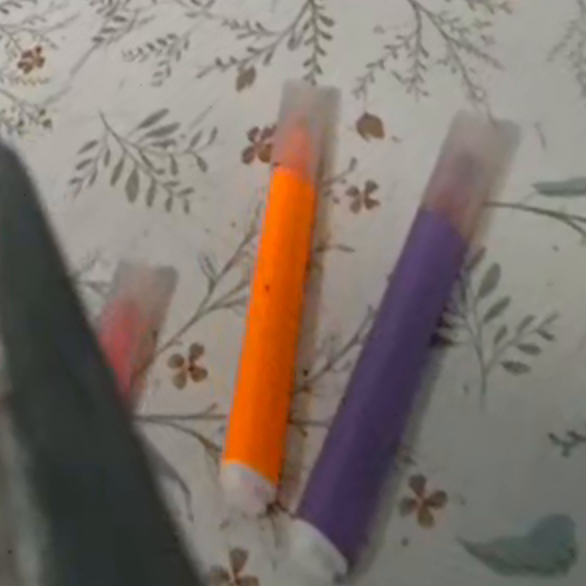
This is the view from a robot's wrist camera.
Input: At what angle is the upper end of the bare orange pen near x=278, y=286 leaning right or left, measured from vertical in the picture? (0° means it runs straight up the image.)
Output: right by 9°
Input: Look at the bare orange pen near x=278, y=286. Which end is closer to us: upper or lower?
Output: the lower end
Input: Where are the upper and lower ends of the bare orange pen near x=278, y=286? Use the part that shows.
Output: x=309, y=82 and x=242, y=514
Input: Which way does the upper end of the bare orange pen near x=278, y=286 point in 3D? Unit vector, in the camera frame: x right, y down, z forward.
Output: [0.19, -0.79, 0.58]
